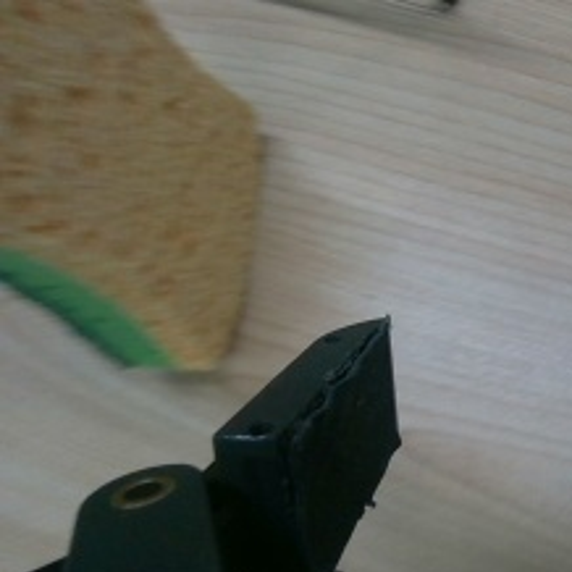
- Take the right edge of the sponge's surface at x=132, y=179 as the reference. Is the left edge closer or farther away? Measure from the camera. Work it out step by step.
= Normal (right, down, forward): x=0.89, y=-0.02, z=-0.46
Result: Closer.
